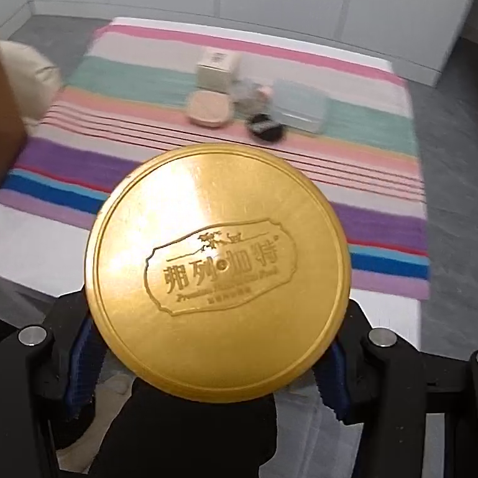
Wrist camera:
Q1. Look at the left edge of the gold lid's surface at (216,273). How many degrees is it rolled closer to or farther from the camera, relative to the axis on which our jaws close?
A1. 0°.

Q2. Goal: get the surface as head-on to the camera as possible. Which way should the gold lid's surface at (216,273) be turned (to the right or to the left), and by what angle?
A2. Turn it to the left by 2°.

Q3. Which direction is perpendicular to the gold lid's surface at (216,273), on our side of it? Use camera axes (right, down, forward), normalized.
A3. [0.08, -0.19, -0.98]

